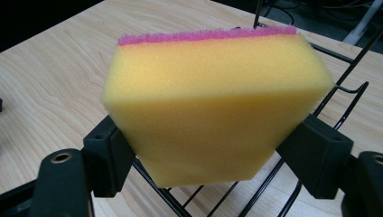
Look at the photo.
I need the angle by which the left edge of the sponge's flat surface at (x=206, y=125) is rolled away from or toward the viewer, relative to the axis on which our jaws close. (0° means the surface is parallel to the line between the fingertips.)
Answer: toward the viewer by 3°
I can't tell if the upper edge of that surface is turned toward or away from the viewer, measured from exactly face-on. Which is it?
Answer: toward the viewer
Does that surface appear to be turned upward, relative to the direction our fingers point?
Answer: no
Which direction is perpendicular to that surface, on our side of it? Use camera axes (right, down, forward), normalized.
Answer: (0.06, 0.82, -0.56)
